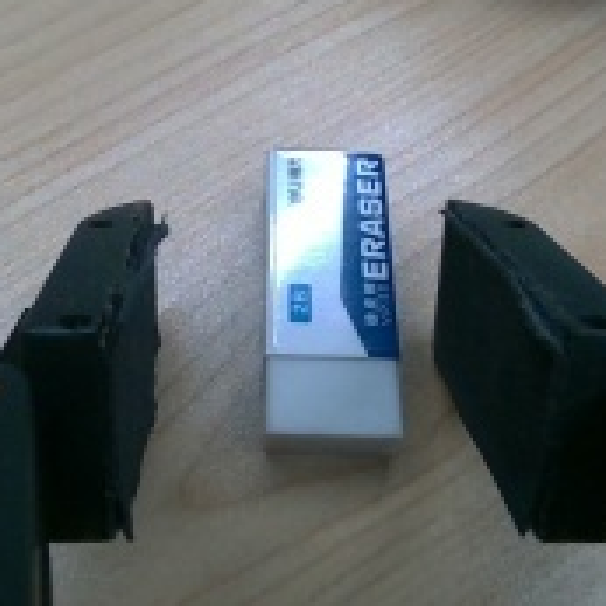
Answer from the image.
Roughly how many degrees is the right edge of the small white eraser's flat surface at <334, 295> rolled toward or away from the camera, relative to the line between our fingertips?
1 degree toward.
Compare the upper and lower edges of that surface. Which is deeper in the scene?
Upper.
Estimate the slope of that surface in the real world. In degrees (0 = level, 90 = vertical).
2 degrees.
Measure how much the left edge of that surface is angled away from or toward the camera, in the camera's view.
7 degrees toward.
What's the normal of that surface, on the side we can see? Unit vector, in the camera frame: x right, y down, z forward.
(0.08, -0.39, -0.92)
